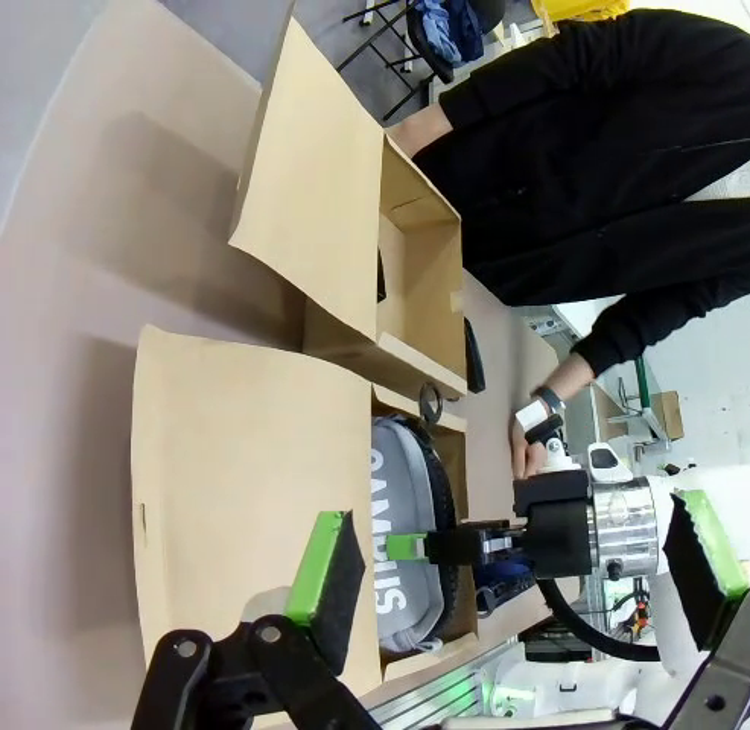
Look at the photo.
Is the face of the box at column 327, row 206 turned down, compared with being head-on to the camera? No
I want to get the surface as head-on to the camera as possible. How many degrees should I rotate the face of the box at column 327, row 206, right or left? Turn it 61 degrees left
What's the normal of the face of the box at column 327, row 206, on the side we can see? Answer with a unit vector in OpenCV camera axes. [0.88, -0.15, -0.44]
